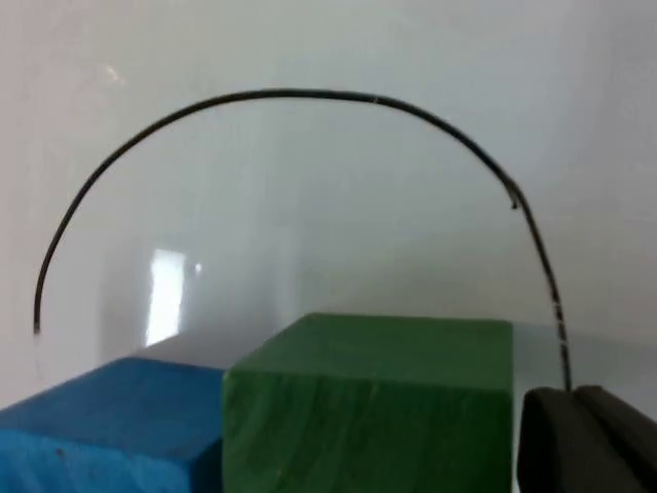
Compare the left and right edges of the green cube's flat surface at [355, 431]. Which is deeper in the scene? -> The left edge
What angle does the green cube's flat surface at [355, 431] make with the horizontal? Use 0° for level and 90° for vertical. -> 5 degrees
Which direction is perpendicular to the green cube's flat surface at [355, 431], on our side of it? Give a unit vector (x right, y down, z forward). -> x=-0.30, y=-0.03, z=-0.95
